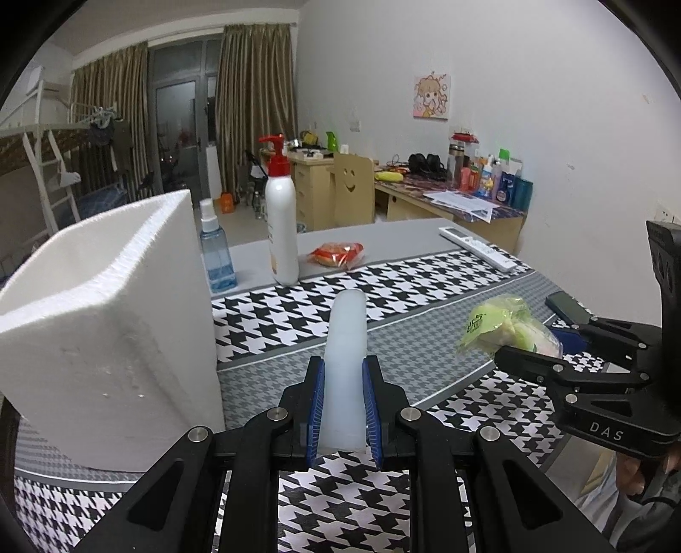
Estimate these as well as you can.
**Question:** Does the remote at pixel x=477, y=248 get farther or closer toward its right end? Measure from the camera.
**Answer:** closer

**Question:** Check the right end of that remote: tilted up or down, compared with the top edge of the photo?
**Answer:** down

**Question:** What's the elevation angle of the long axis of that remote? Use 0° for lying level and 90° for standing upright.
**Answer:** 0°

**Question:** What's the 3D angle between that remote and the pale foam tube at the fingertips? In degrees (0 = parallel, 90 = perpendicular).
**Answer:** 31°

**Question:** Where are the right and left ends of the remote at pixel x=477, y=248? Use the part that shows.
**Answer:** x=514, y=270 and x=440, y=226

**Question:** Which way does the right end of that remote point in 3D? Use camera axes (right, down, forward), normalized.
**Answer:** [0.44, 0.48, -0.76]

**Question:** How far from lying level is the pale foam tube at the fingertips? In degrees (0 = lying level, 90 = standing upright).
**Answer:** 12°

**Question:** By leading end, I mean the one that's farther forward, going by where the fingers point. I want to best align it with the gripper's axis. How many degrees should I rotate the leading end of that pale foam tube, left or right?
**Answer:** turn it left by 3°

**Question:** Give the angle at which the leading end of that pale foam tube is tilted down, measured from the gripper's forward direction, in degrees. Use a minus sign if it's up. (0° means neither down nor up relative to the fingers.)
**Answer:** -32

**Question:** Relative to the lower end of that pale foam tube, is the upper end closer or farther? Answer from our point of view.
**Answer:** farther

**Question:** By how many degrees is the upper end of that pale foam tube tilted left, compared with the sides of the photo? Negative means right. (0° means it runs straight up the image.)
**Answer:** -3

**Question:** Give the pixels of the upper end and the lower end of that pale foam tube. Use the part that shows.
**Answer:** x=349, y=289 and x=341, y=456

